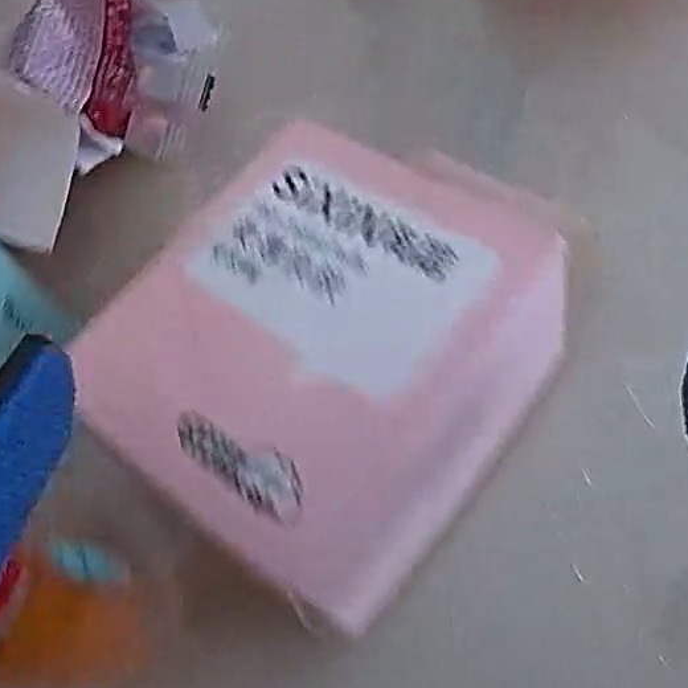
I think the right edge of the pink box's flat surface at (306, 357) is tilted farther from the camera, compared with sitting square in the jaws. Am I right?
Nope.

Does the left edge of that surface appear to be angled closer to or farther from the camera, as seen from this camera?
Farther from the camera.

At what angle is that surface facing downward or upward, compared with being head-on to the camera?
Upward by 27 degrees.

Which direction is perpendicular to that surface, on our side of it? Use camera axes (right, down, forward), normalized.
[-0.19, -0.45, -0.87]

